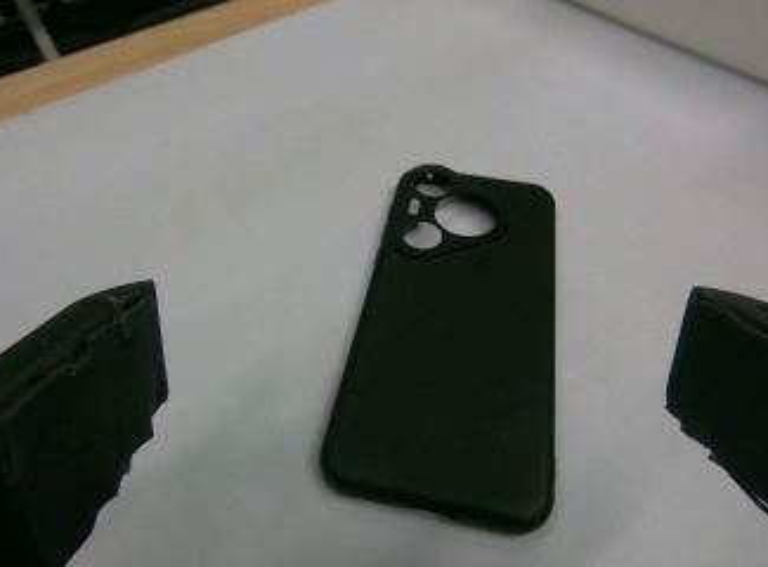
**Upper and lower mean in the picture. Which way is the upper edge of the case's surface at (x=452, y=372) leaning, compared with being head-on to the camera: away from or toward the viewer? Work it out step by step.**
Normal (right, down, forward): x=0.01, y=-0.62, z=-0.79
Result: away

